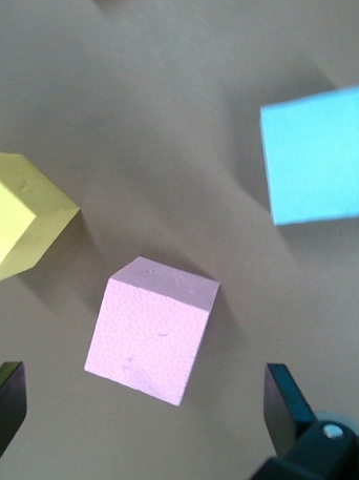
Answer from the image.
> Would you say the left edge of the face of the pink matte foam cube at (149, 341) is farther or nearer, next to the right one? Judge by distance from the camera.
Farther.
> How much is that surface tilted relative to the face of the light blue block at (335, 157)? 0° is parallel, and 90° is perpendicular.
0 degrees.
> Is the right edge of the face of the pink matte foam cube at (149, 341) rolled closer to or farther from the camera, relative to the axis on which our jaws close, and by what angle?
Closer by 11 degrees.
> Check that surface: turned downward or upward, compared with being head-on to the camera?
Down.
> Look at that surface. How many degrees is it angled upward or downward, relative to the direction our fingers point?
Down by 2 degrees.
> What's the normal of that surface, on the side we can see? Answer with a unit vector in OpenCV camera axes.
(-0.18, 0.13, -0.98)
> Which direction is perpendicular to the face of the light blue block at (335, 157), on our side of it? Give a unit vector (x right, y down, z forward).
(-0.18, 0.14, -0.97)
